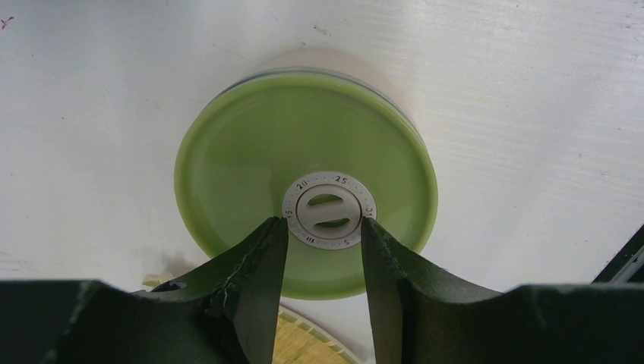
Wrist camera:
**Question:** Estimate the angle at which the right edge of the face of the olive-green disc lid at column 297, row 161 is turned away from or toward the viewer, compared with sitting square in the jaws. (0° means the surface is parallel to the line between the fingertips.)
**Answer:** 4° toward.

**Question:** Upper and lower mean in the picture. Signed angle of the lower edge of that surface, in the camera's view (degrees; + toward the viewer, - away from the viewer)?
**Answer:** -28

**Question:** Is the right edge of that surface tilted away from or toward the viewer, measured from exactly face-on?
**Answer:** Toward.

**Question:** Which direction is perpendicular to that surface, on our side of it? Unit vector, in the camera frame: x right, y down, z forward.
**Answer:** (-0.09, 0.52, -0.85)

